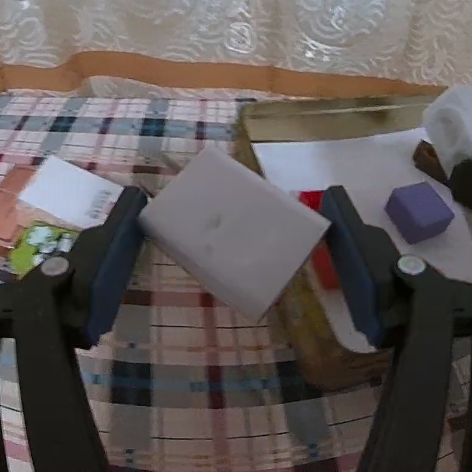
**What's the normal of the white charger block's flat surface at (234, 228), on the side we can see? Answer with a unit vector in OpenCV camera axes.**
[-0.06, -0.26, -0.96]

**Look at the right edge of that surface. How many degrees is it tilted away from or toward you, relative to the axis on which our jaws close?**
5 degrees toward.

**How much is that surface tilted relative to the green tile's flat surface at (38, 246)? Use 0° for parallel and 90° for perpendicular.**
21 degrees.

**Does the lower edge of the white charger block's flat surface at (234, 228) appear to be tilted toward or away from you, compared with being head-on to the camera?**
Toward.

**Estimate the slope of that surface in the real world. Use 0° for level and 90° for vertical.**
24 degrees.

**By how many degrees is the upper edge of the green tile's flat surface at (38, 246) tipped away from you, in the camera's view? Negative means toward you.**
35

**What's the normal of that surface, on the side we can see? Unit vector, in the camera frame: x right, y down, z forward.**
[0.08, -0.57, -0.82]

